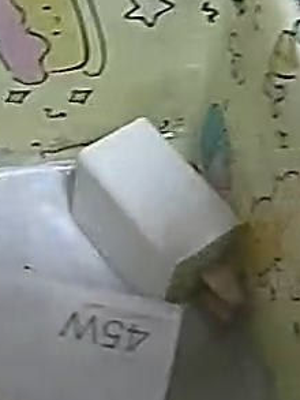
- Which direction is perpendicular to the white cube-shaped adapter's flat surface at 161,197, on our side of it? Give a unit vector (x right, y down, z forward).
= x=0.03, y=-0.46, z=-0.89
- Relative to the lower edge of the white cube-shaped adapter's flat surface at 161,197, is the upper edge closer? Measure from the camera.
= no
